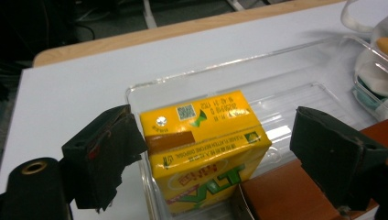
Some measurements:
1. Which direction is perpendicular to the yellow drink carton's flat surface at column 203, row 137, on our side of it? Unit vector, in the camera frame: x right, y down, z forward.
[0.00, -0.59, -0.81]
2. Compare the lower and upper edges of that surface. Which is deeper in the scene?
the upper edge
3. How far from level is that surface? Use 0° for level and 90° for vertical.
2 degrees
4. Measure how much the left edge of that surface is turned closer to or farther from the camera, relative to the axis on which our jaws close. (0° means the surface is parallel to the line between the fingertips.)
0 degrees
